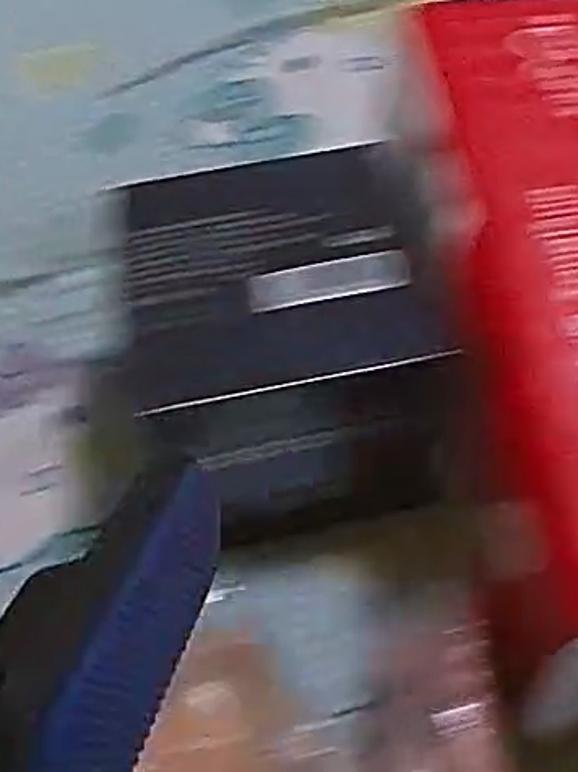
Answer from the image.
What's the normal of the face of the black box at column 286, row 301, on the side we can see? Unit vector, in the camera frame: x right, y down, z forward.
(-0.10, -0.53, -0.84)
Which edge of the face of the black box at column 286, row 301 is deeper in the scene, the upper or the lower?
The upper edge
